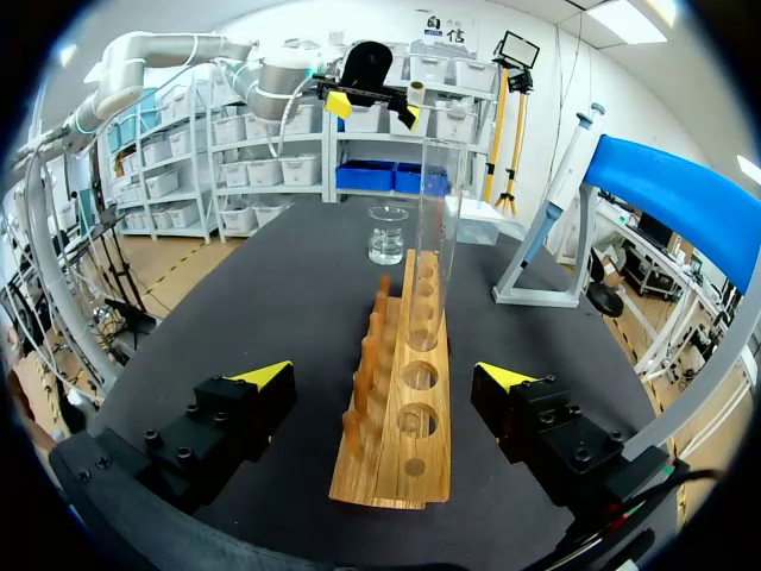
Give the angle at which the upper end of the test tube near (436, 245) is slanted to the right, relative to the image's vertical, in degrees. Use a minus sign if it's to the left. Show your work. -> Ends: upper (445, 140); lower (420, 350)
Result: 7
